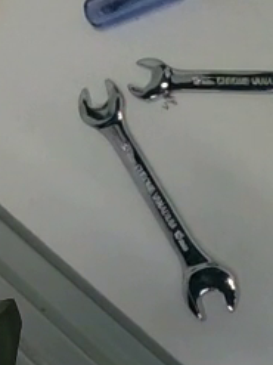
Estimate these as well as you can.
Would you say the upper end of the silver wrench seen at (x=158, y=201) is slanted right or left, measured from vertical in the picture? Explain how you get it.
Ends: upper (x=90, y=85); lower (x=225, y=315)
Result: Left

